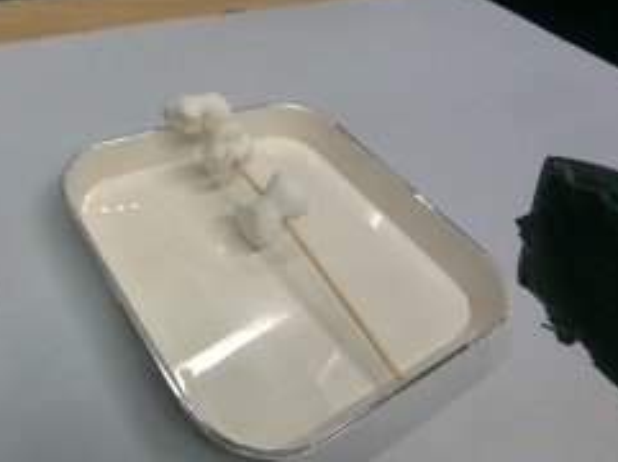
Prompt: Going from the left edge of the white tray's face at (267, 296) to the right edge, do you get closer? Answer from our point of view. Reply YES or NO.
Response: NO

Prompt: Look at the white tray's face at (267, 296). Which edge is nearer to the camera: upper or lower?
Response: Lower.

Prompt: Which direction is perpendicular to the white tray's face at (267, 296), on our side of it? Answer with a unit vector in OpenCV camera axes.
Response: x=0.29, y=-0.67, z=-0.69

